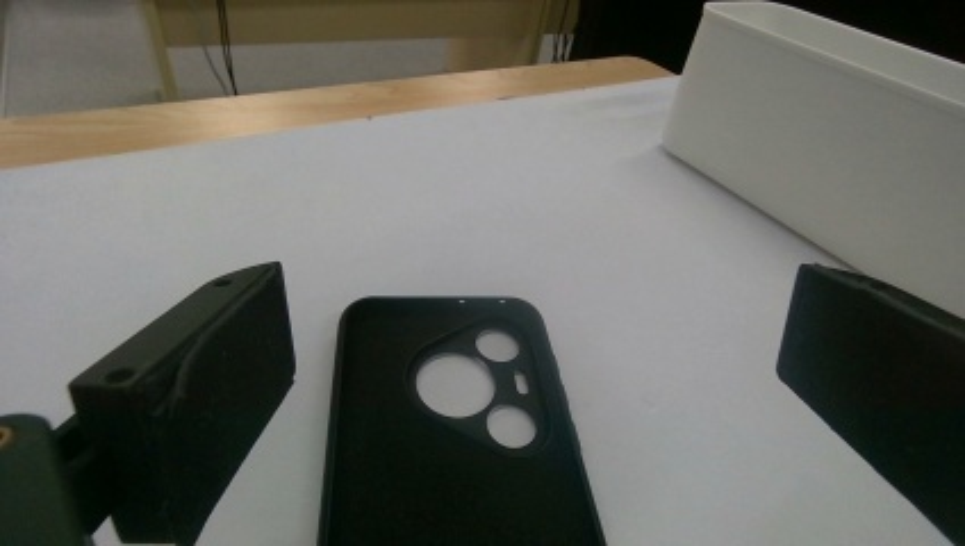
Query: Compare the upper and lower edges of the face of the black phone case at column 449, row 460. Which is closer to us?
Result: the lower edge
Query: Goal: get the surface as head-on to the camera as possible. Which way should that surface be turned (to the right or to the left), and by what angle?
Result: turn it to the left by 6 deg
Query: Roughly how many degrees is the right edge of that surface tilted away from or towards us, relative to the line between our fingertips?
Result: away from us by 9 deg
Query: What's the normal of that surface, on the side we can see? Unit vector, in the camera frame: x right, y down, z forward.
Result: [0.15, -0.72, -0.68]
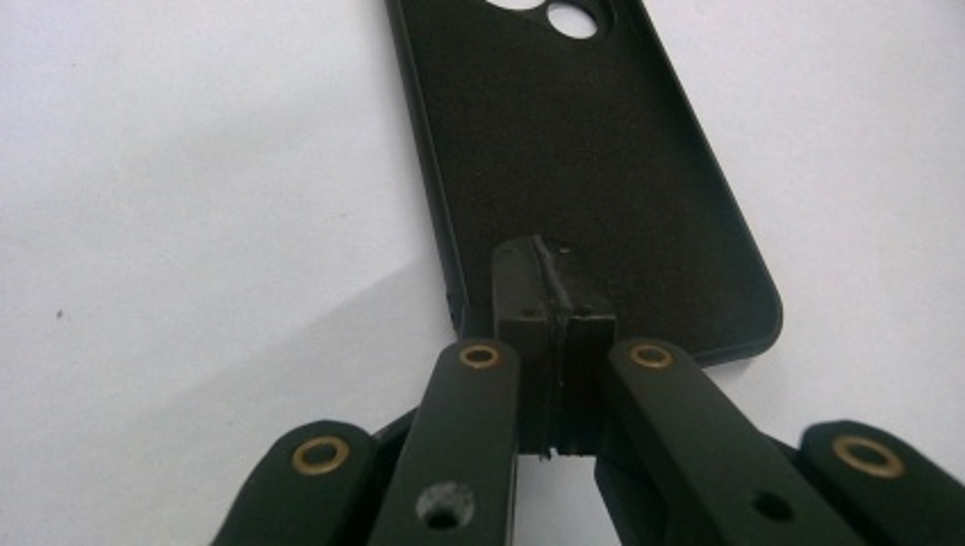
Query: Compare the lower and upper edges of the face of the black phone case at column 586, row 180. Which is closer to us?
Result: the lower edge
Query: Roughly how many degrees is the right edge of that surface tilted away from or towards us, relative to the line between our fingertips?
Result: away from us by 10 deg
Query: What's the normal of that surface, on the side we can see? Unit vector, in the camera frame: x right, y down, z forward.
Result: [0.18, -0.41, -0.90]
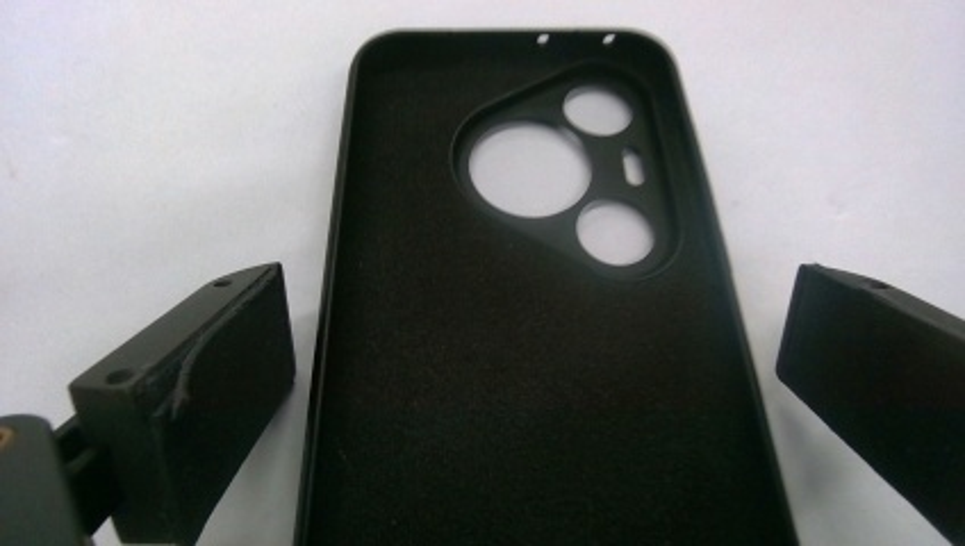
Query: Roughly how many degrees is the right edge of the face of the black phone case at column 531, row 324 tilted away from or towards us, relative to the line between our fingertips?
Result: away from us by 1 deg
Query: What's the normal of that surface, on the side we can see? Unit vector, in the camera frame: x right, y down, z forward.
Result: [0.02, -0.42, -0.91]
